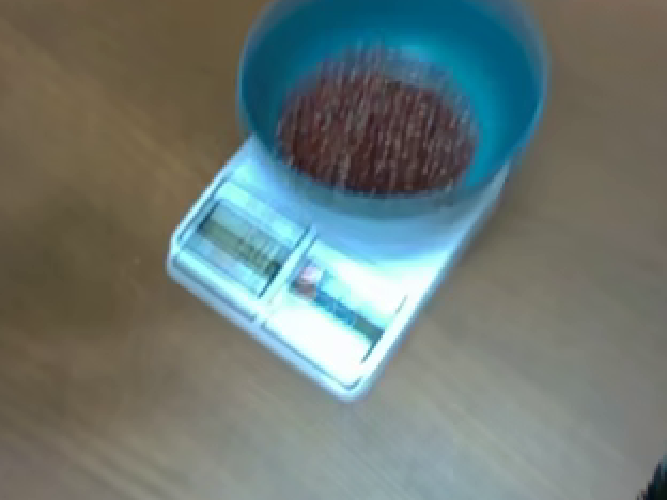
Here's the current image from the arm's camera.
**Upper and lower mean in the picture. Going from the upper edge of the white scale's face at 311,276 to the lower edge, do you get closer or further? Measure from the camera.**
Closer

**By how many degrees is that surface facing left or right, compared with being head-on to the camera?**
9 degrees left

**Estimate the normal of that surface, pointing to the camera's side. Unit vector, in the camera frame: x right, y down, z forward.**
(-0.13, -0.31, -0.94)

